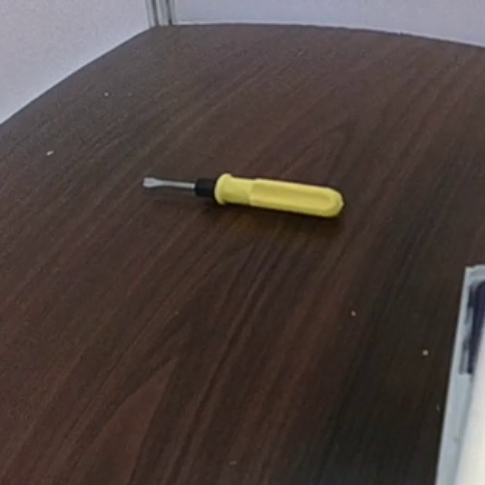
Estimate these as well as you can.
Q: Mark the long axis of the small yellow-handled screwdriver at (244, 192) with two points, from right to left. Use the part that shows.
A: (343, 204) and (143, 183)
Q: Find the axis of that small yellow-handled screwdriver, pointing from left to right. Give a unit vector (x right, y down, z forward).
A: [0.83, 0.14, -0.54]
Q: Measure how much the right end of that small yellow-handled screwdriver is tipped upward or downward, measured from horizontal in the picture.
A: Down by 6 deg.
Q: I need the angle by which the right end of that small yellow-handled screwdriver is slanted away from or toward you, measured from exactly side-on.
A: Toward by 35 deg.
